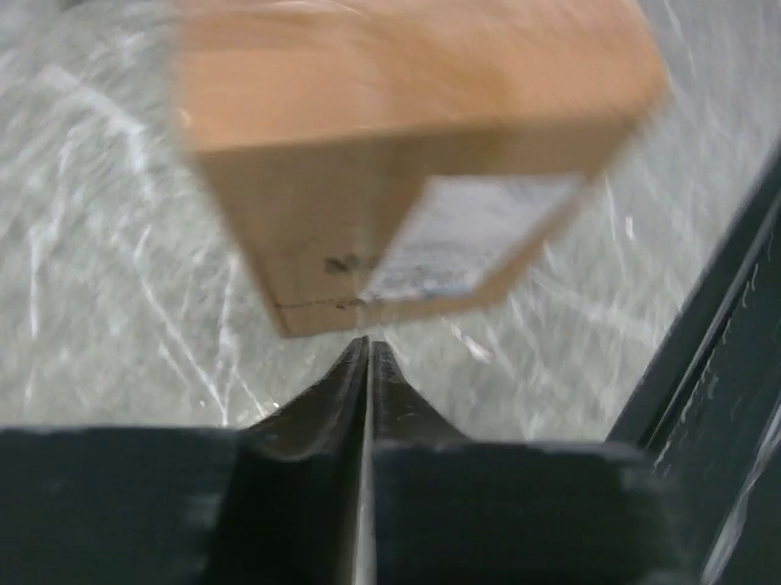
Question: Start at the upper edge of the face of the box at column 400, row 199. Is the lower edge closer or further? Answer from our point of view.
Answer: further

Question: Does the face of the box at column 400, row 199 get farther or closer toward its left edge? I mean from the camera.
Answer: closer

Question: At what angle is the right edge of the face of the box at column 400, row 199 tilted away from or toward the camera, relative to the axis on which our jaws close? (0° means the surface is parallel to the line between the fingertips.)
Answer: away by 11°

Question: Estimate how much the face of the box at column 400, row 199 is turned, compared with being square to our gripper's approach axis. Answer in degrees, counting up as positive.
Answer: -21

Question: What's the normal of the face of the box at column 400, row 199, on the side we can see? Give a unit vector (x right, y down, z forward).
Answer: (0.18, 0.93, -0.33)

